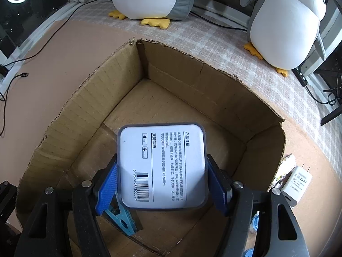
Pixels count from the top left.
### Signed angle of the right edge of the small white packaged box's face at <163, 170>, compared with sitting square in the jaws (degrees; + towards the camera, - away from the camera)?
5

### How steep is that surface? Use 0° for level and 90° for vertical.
6°

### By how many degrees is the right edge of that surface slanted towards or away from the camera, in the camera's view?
4° towards

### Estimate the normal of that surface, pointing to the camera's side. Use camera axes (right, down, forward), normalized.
[-0.02, -0.21, -0.98]

